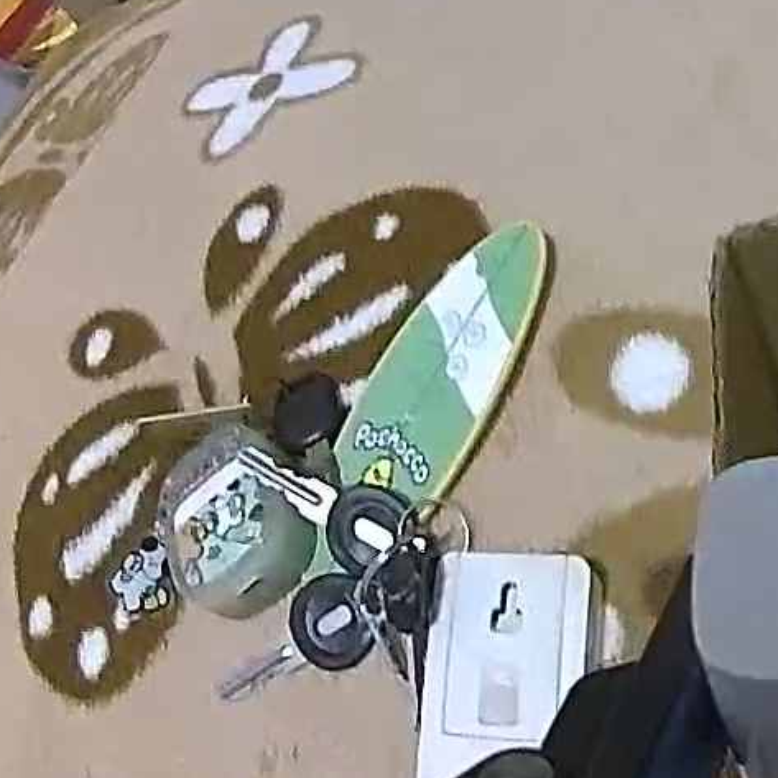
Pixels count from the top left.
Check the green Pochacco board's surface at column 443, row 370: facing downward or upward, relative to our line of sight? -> Upward.
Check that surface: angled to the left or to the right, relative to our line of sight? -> To the left.
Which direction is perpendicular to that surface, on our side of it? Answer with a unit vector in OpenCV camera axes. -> x=-0.59, y=-0.42, z=-0.69
